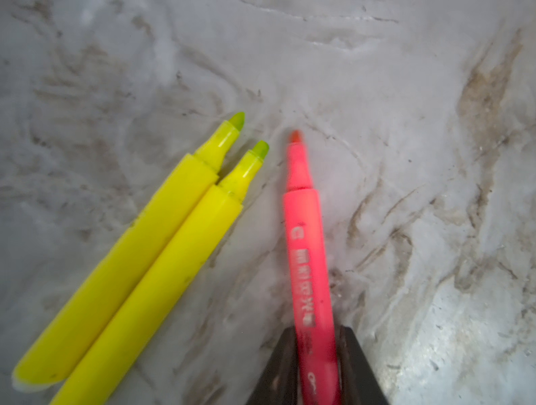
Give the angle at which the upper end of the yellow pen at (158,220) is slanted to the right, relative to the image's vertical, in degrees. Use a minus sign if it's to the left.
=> 39
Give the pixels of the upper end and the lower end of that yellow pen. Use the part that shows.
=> (244,113) and (23,391)
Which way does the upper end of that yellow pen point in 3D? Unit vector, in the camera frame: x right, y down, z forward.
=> [0.61, -0.79, 0.05]
